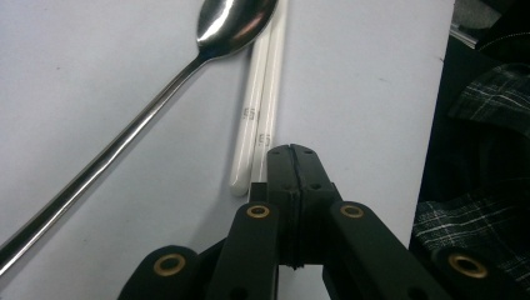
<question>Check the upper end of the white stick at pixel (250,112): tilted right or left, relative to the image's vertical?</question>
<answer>Right</answer>
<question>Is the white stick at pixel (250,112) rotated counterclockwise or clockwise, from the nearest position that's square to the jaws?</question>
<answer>Clockwise</answer>
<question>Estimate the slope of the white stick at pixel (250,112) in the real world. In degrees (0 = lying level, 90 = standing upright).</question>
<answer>1°</answer>
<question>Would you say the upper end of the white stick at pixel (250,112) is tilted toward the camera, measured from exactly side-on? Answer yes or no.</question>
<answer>No</answer>
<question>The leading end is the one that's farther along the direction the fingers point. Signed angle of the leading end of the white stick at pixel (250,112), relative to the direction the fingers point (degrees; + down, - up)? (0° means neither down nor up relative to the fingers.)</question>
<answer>-51</answer>
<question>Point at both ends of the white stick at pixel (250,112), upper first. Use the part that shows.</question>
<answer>(264,23) and (237,195)</answer>
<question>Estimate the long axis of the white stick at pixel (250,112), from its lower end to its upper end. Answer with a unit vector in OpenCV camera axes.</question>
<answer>x=0.12, y=-0.93, z=0.36</answer>
